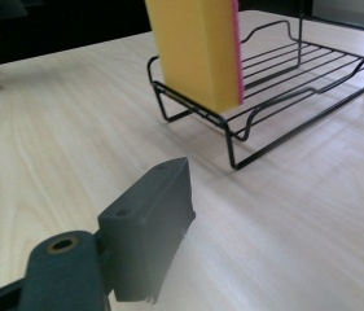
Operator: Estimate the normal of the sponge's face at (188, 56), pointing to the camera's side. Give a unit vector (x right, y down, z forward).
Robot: [-0.81, 0.46, -0.37]
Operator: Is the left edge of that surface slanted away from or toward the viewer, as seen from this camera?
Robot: away
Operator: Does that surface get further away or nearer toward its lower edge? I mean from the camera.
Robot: further away
